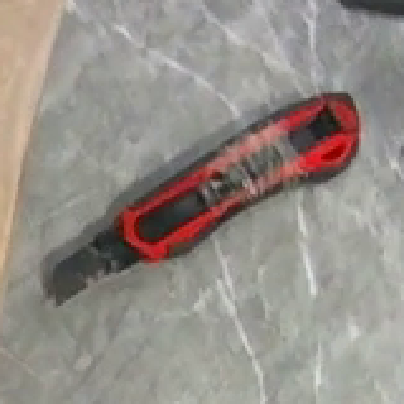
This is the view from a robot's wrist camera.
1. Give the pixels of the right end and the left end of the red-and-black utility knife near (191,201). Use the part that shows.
(356,108) and (42,285)
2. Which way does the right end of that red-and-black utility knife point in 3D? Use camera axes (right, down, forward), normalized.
(0.73, -0.41, 0.55)
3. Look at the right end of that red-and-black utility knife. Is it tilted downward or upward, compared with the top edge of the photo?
Up.
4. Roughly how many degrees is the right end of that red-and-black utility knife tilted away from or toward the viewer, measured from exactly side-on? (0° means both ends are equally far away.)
34° away.
